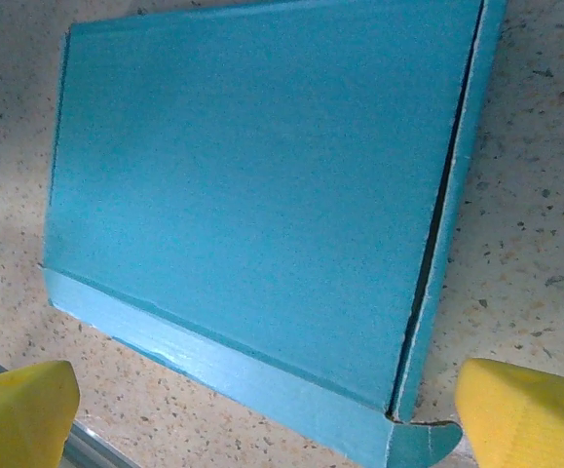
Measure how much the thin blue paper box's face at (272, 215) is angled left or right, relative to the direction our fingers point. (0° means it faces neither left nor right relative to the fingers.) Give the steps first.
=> Normal (right, down, forward): x=-0.46, y=0.02, z=-0.89
Fingers: x=-0.05, y=-0.43, z=0.90
Result: 33° left
